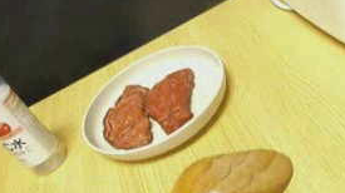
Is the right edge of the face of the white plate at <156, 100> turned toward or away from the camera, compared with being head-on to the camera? Toward
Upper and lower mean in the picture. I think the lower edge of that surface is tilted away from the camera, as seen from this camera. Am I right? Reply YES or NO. NO
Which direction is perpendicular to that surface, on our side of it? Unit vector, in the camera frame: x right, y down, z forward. [-0.46, -0.66, -0.59]
